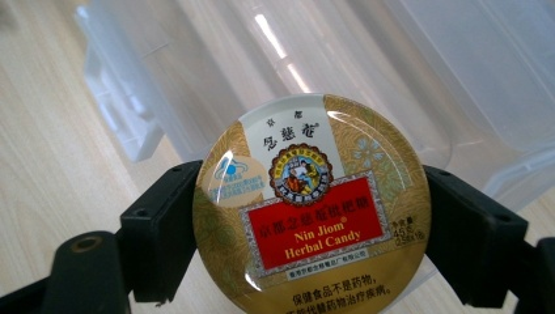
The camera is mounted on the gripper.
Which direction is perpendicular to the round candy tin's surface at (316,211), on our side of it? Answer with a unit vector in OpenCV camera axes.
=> (-0.01, -0.02, -1.00)
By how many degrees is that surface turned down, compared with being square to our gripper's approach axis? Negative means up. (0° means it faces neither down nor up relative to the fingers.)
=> -19
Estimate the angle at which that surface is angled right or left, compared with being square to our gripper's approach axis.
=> left by 1°
